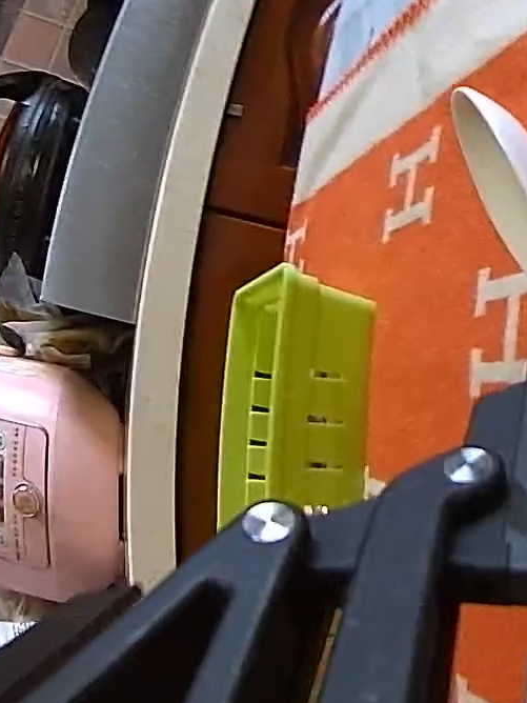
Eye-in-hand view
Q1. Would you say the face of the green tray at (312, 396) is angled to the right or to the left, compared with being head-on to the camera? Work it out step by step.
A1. Normal (right, down, forward): x=0.37, y=-0.01, z=-0.93
Result: right

